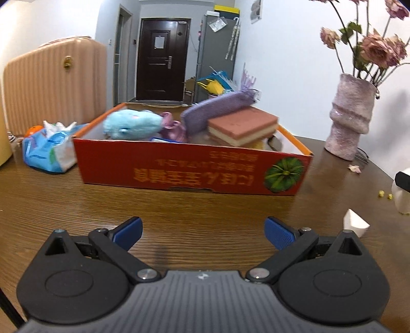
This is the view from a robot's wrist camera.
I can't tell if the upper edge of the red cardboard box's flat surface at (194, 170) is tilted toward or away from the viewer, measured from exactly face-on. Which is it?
Toward
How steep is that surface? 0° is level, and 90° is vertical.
88 degrees
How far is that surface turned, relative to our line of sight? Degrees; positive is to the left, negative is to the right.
-1
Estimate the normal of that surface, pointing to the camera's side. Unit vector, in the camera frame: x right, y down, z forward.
[0.05, 0.54, -0.84]
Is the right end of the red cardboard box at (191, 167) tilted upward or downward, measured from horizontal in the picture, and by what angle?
2 degrees down
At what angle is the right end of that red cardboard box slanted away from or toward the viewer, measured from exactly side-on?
5 degrees away
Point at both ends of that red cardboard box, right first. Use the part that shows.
(311, 172) and (71, 163)
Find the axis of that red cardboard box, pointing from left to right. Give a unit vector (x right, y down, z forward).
[0.99, 0.04, 0.12]
